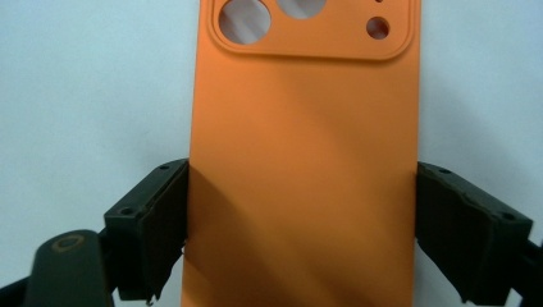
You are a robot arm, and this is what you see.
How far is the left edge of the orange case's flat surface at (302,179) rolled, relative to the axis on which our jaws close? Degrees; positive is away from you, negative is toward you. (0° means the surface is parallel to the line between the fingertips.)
2

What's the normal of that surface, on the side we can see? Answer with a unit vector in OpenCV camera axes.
(-0.03, -0.06, -1.00)

